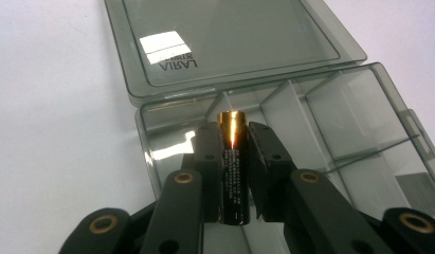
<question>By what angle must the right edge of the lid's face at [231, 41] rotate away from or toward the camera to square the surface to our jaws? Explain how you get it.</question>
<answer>Normal (right, down, forward): (0.32, -0.34, -0.88)
Line between the fingertips: (1.00, 0.00, 0.03)
Result: turn it 17 degrees toward the camera</answer>
